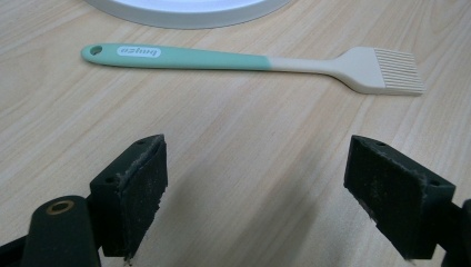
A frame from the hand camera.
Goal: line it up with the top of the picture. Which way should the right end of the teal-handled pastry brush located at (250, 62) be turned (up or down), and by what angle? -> Turn it 4 degrees up.
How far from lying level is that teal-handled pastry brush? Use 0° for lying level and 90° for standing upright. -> 0 degrees.
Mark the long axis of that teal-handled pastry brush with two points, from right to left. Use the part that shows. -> (428, 74) and (81, 52)
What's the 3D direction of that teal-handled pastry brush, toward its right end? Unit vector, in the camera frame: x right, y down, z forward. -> [1.00, 0.04, 0.06]
